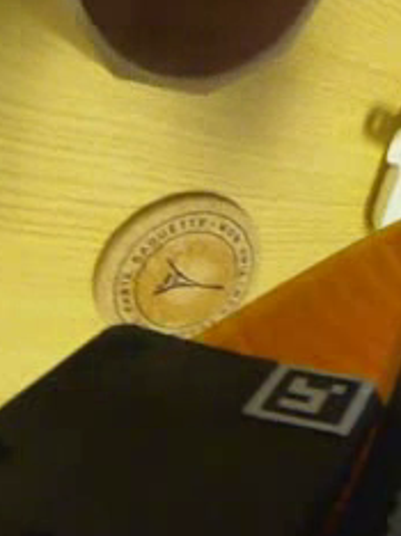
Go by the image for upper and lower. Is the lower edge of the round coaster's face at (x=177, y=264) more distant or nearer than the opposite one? more distant
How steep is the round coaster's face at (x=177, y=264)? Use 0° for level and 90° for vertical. 8 degrees
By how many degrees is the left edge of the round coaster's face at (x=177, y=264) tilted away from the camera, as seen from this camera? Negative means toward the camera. -41
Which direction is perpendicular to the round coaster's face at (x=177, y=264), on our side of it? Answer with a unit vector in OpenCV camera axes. [0.65, 0.31, -0.70]
